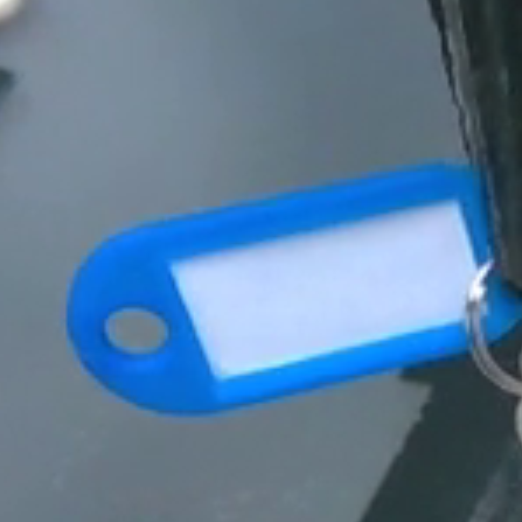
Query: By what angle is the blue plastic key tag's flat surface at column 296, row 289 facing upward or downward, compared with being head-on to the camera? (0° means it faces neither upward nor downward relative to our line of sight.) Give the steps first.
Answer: Normal (right, down, forward): (-0.05, 0.28, -0.96)
Result: down by 18°
